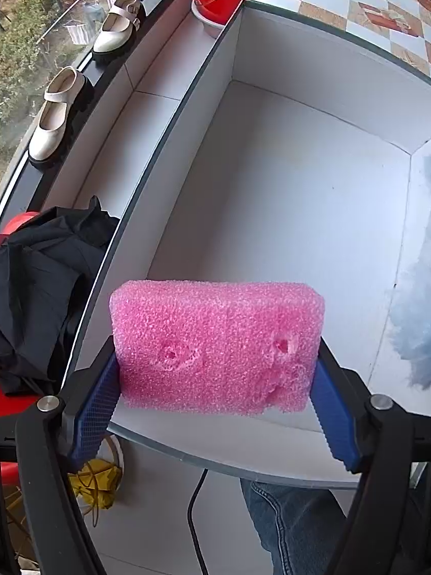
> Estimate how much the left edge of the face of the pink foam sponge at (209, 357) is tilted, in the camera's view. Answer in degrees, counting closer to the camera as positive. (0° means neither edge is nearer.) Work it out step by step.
Normal (right, down, forward): [-0.02, 0.27, -0.96]
Result: -3
